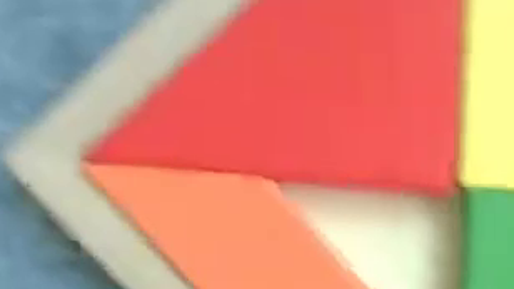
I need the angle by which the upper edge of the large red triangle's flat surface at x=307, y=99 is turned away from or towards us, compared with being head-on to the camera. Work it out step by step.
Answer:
Normal (right, down, forward): (-0.19, -0.18, -0.97)
Result: 13 deg away
